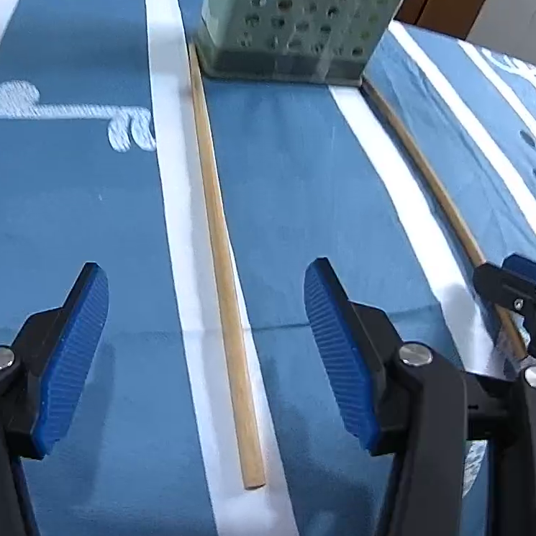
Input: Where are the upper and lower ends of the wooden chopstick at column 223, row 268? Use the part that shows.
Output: column 191, row 44 and column 255, row 488
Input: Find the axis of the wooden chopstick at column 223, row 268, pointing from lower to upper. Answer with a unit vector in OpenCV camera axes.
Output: x=-0.18, y=-0.86, z=0.48
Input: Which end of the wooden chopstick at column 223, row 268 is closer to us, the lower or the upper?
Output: lower
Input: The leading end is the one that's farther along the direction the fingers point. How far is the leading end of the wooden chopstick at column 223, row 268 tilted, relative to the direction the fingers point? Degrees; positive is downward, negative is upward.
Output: -30
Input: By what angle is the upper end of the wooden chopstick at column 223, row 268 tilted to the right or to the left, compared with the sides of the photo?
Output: 8° left
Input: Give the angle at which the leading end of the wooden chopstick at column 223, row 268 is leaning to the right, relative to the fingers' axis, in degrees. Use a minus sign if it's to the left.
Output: -7
